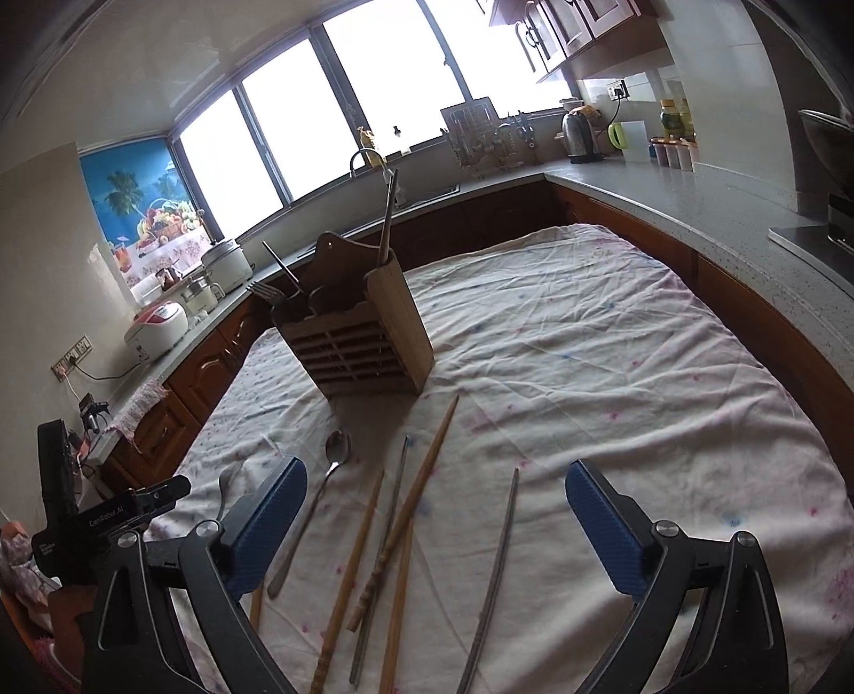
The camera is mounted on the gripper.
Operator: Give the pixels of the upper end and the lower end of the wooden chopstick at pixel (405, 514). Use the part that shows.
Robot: (458, 393) and (349, 630)
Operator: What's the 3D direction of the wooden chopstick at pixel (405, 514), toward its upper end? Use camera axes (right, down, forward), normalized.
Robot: (0.35, -0.57, 0.74)
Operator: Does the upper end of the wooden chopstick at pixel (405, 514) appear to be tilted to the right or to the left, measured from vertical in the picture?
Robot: right
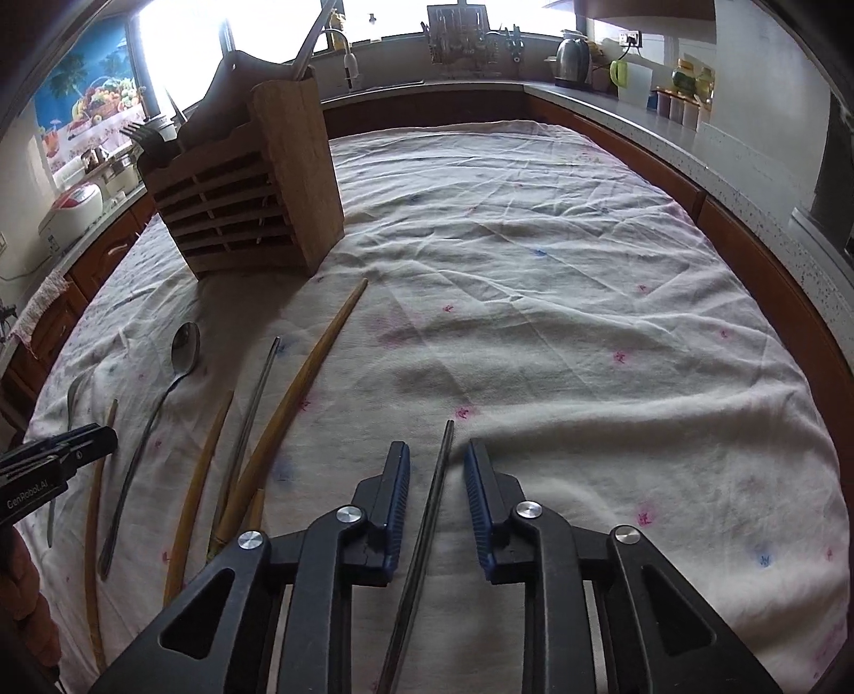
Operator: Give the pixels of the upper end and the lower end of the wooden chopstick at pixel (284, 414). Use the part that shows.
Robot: (367, 279) and (218, 555)
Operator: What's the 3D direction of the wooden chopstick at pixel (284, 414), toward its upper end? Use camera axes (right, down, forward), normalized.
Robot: (0.30, -0.74, 0.60)
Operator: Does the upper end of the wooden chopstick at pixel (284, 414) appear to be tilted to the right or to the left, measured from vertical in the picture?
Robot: right
